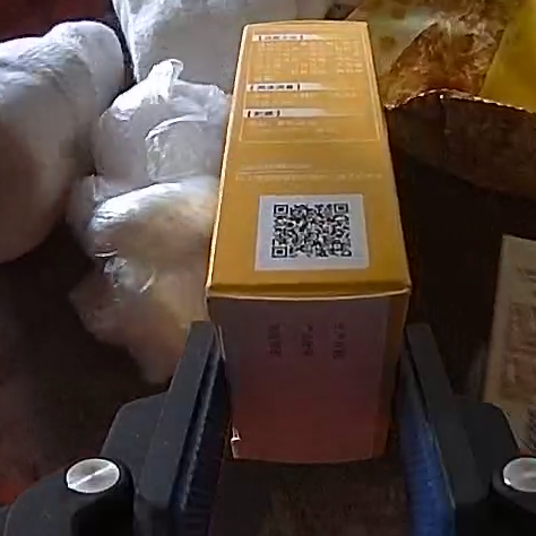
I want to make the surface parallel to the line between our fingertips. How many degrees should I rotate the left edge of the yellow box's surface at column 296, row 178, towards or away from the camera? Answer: turn it 1° towards the camera
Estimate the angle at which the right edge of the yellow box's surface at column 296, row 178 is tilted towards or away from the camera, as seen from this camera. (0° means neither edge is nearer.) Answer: 3° towards the camera
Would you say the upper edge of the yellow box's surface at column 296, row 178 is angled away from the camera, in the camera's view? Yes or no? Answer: yes
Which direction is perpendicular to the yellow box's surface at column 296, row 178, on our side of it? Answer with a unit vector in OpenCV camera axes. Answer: (-0.06, -0.66, -0.75)
